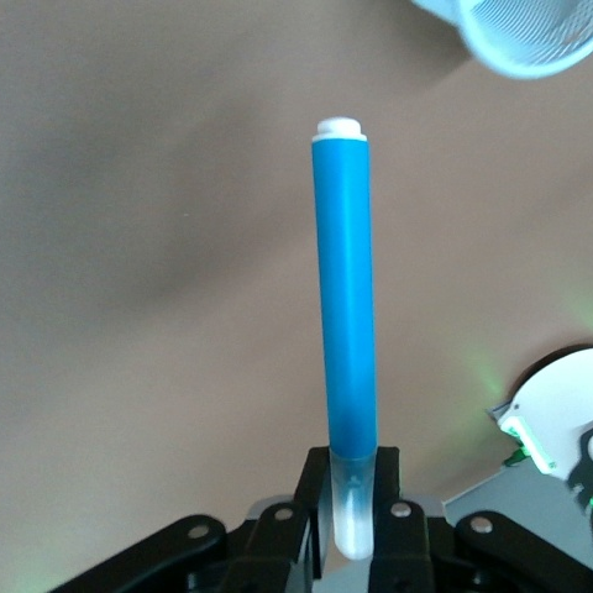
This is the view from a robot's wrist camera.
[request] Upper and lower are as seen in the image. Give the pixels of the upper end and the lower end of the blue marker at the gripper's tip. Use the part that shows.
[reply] x=339, y=117 and x=358, y=559
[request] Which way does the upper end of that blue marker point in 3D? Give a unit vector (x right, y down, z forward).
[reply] [-0.07, -0.97, -0.25]
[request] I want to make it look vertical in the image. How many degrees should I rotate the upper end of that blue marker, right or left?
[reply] Turn it 3 degrees right
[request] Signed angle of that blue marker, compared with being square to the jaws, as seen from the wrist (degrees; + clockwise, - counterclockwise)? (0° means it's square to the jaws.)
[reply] -1
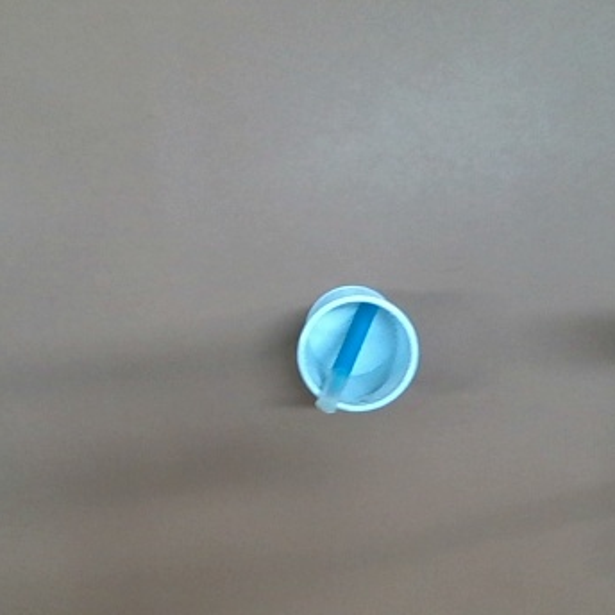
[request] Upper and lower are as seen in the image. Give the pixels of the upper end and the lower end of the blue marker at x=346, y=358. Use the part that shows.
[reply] x=369, y=303 and x=323, y=411
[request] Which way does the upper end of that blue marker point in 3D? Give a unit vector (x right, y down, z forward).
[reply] [0.32, -0.63, 0.71]
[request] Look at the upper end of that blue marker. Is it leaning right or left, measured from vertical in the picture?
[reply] Right
